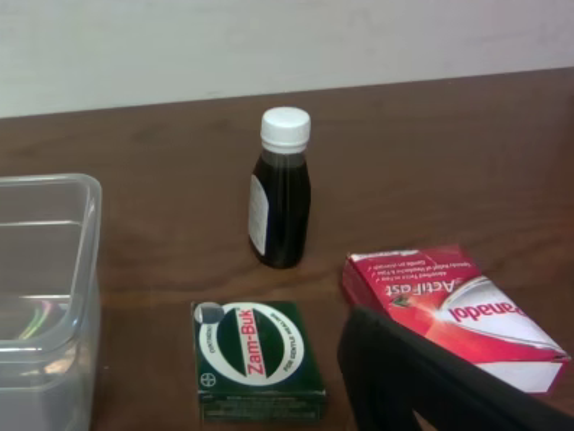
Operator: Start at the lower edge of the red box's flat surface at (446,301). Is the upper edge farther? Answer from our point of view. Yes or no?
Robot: Yes
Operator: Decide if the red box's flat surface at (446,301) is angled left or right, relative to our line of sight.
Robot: Right
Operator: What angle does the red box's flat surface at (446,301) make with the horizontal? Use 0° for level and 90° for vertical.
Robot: 1 degree
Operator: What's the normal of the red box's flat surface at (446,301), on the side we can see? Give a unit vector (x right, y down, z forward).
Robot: (0.09, -0.79, -0.60)
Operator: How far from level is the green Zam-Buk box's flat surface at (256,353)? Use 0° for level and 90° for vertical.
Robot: 1 degree
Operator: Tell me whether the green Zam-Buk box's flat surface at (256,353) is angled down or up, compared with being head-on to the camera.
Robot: Up
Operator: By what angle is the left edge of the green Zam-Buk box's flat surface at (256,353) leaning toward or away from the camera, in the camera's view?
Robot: 6 degrees toward
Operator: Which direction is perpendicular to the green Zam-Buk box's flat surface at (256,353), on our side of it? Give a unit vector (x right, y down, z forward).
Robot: (0.09, -0.79, -0.61)
